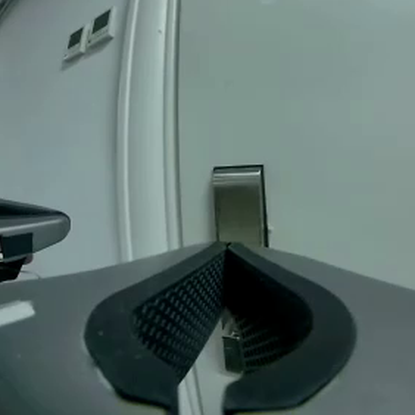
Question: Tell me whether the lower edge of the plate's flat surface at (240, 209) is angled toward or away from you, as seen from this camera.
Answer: away from me

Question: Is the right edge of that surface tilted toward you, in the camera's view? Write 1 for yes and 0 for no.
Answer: 1

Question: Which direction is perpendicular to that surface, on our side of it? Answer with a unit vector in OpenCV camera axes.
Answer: (-0.45, 0.15, -0.88)

